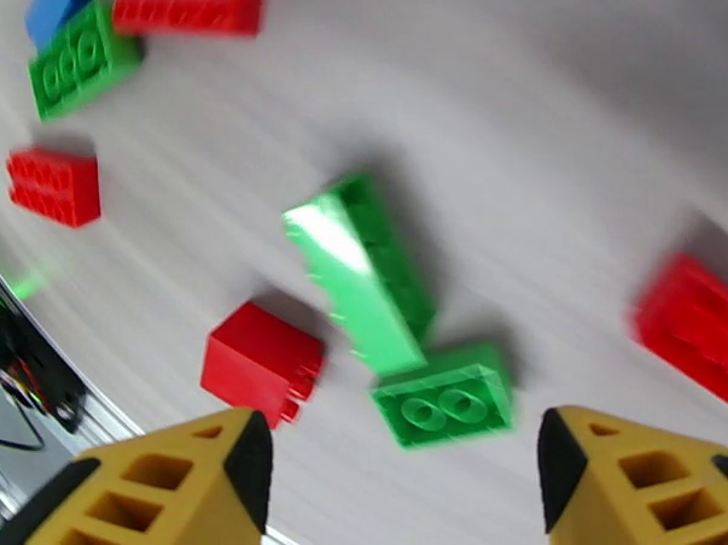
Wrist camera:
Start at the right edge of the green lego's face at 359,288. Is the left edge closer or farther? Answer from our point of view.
Farther.
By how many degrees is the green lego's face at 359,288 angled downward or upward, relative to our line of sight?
26 deg down.
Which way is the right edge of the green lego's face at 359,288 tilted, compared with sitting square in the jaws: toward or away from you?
Toward.
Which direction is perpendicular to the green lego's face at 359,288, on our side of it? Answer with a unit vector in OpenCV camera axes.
[-0.30, 0.39, -0.87]
